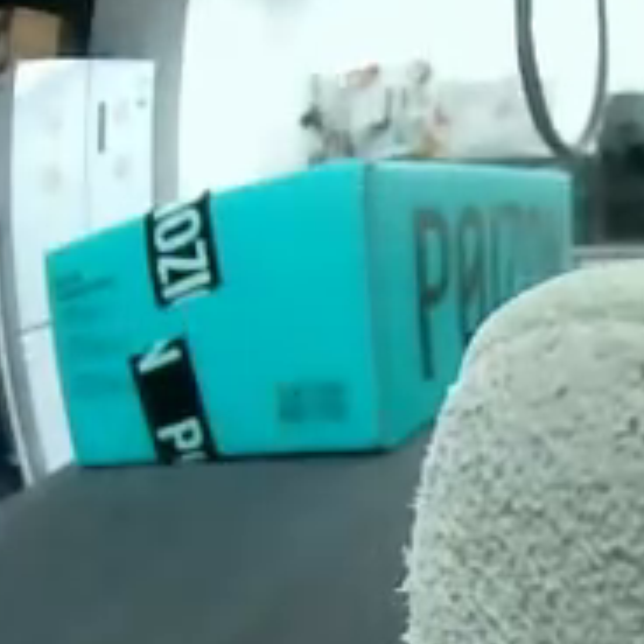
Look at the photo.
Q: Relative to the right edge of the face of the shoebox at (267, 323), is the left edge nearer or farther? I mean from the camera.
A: Farther
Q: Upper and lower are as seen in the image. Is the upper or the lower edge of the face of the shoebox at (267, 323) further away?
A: Lower
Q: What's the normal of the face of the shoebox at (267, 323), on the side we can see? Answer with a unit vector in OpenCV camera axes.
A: [-0.52, 0.18, -0.84]
